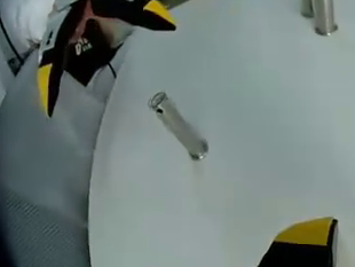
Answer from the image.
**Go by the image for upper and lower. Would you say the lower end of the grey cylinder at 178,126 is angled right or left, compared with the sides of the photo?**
Right.

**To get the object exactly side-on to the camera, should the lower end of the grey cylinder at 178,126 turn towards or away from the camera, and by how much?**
Turn it towards the camera by 38°.

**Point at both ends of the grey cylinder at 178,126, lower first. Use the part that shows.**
204,156 and 154,94

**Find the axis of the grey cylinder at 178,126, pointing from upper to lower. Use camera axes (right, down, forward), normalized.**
x=0.55, y=0.57, z=0.61

